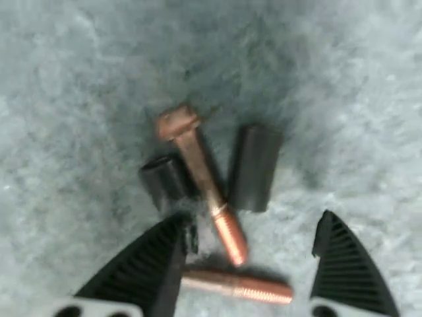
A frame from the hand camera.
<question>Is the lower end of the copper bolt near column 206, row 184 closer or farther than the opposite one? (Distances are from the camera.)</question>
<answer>farther</answer>
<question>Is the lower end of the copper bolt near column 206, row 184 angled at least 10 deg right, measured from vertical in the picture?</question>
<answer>yes</answer>
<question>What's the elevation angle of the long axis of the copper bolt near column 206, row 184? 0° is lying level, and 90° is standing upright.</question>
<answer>1 deg</answer>
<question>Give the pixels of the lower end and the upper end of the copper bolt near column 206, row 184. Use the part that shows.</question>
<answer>column 243, row 263 and column 171, row 108</answer>
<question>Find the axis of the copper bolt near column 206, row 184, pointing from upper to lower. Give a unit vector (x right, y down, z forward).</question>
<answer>(0.41, 0.89, 0.20)</answer>
